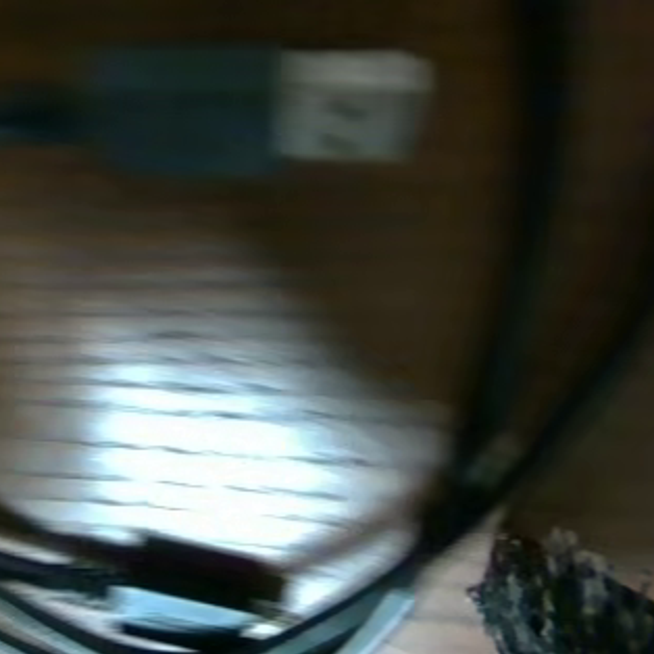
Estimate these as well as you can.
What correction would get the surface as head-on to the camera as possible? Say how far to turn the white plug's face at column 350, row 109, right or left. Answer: Turn it 4 degrees left
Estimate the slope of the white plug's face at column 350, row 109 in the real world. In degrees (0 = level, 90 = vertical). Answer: 0 degrees
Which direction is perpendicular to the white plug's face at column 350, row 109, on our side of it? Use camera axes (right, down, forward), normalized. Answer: (0.05, 0.34, -0.94)
